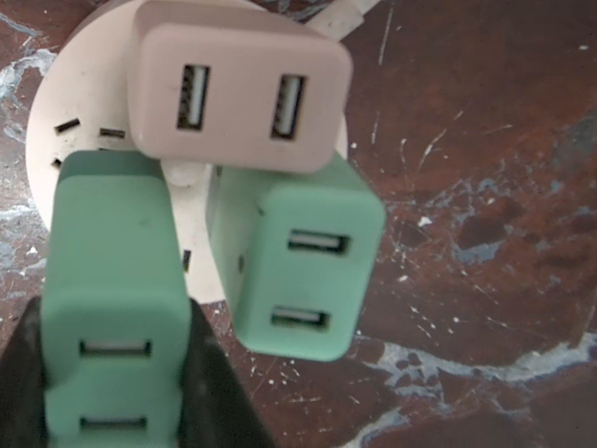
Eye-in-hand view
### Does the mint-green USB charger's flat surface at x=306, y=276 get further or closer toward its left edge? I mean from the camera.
closer

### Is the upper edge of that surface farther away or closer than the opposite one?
closer

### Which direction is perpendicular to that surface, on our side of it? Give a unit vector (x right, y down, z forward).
x=0.28, y=0.54, z=-0.79

